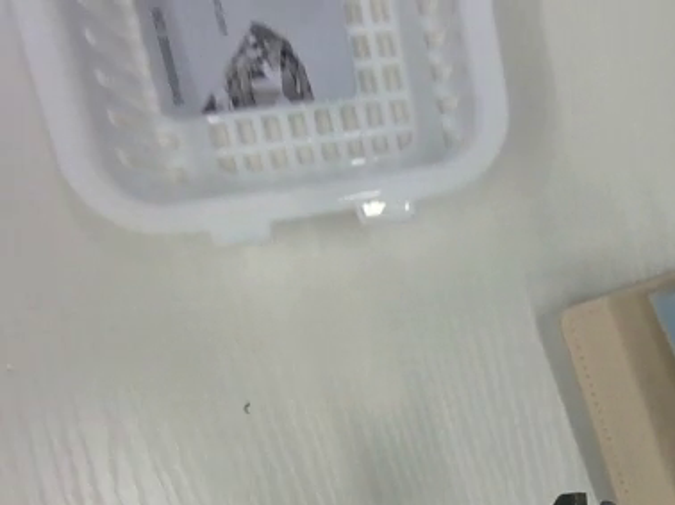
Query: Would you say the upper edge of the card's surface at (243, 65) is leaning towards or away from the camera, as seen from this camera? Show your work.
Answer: Normal (right, down, forward): (-0.14, -0.09, -0.99)
Result: Away.
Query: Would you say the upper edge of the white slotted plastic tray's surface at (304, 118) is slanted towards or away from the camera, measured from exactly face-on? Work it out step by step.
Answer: Normal (right, down, forward): (-0.14, -0.14, -0.98)
Result: Away.
